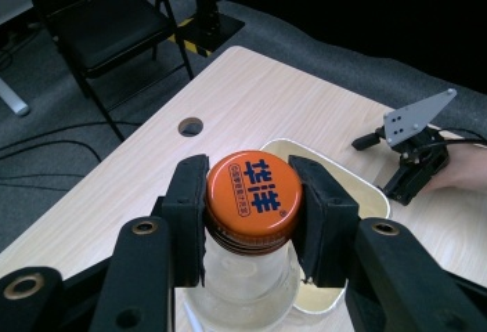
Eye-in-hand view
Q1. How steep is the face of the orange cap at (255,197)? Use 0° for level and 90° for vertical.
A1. 7 degrees

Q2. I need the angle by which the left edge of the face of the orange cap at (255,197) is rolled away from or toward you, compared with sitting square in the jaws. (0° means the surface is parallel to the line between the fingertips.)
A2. 0 degrees

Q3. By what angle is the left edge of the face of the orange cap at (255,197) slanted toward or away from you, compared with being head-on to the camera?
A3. Toward me by 6 degrees

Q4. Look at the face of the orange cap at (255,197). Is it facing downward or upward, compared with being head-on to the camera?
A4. Upward

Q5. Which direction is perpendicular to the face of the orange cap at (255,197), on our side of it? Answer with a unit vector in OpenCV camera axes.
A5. (0.06, -0.58, -0.81)

